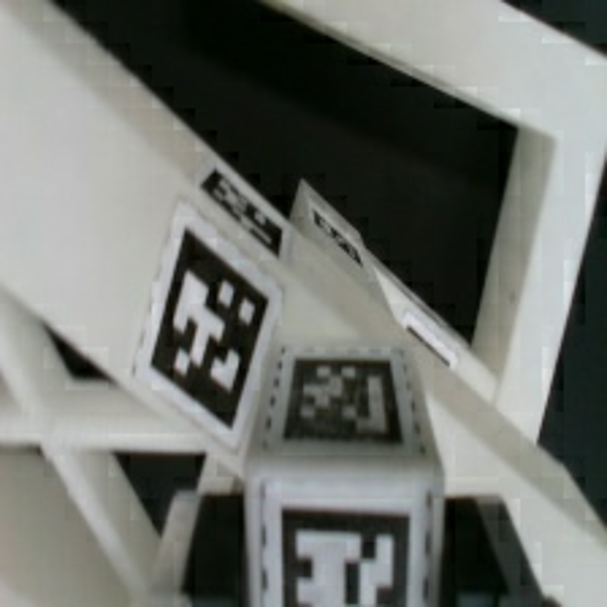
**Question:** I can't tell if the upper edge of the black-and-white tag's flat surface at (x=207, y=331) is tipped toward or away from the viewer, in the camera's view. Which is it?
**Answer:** Toward

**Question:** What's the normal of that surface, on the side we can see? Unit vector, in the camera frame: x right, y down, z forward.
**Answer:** [0.01, 0.23, -0.97]

